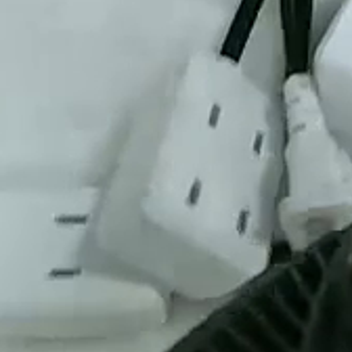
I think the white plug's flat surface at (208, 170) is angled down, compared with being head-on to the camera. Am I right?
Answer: nope
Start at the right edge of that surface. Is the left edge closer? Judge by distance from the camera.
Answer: yep
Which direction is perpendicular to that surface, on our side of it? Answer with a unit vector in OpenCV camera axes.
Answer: [0.46, -0.44, -0.78]
